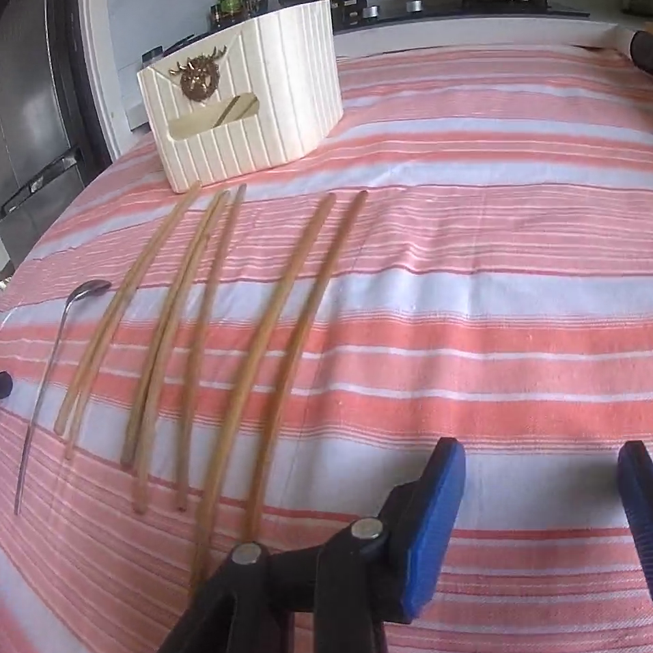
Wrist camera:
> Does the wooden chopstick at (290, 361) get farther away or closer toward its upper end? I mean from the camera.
Farther away
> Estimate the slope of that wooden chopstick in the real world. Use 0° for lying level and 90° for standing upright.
0°
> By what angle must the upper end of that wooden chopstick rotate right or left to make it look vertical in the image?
Turn it left by 18°
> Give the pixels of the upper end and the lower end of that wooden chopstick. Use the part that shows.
(363, 190) and (247, 541)
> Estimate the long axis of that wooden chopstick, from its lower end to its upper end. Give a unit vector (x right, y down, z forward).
x=0.26, y=-0.74, z=0.63
